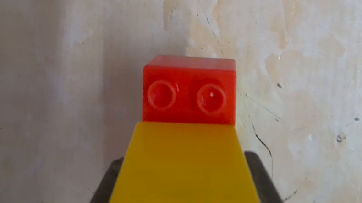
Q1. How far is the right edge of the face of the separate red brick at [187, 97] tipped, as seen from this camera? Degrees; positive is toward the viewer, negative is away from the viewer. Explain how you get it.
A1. Normal (right, down, forward): [-0.05, 0.28, -0.96]
Result: 2

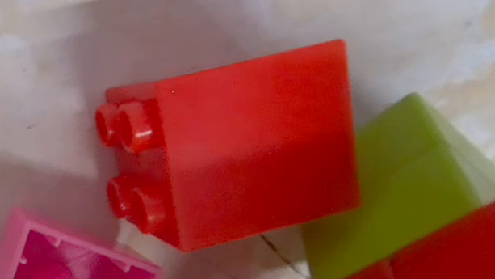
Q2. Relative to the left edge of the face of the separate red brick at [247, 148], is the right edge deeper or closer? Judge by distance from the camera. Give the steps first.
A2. Normal (right, down, forward): [0.52, 0.06, -0.85]
Result: Deeper

